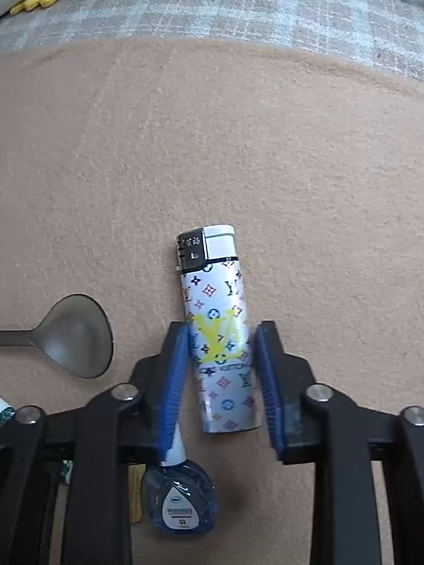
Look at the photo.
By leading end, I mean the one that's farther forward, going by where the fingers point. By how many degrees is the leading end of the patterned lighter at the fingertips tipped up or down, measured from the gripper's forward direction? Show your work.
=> Ends: upper column 205, row 226; lower column 229, row 433
Axis, lower to upper (right, down, forward): (-0.11, -0.99, 0.07)
Fingers: (0.02, -0.36, 0.93)
Result: up by 65°
